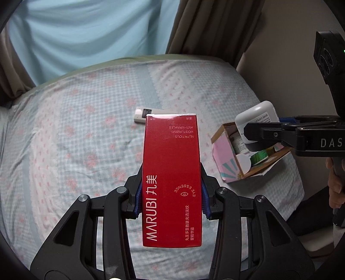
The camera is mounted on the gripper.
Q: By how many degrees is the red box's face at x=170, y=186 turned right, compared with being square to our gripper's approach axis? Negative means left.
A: 0
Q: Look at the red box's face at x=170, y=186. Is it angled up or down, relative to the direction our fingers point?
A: up
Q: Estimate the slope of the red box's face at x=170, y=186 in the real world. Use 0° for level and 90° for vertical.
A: 10°
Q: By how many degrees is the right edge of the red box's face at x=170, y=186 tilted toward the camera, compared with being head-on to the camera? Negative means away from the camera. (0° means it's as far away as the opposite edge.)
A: 0
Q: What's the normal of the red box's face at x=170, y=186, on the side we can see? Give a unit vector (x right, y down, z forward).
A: x=0.02, y=-0.33, z=-0.94
